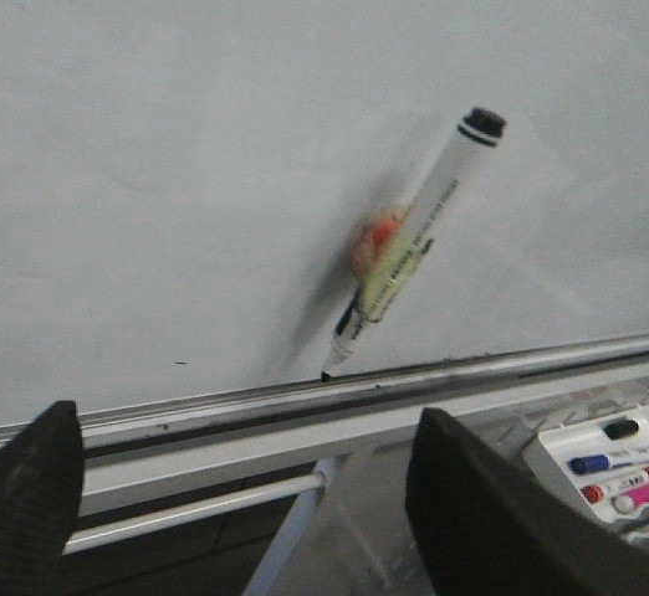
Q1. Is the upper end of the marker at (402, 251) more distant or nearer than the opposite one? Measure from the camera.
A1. Nearer.

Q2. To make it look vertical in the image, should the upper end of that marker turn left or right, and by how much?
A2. Turn it 32° left.

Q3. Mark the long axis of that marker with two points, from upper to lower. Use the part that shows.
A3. (490, 111) and (321, 380)

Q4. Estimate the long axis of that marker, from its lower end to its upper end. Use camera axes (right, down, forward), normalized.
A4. (0.44, -0.77, -0.45)

